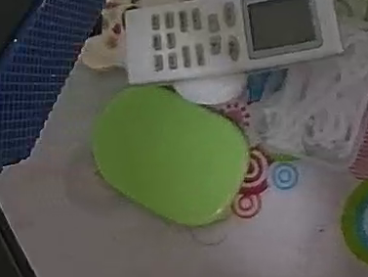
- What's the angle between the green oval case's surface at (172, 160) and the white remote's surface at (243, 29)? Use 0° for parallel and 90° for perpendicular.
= 8°
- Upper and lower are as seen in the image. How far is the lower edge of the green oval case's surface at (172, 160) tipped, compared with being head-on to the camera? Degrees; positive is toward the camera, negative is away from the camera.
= 2
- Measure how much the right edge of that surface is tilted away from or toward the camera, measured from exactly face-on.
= toward by 18°
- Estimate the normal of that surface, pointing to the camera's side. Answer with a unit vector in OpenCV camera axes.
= [-0.29, -0.06, -0.95]
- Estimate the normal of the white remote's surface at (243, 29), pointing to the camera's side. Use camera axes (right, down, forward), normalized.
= [-0.41, 0.00, -0.91]
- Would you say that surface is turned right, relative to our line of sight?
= no
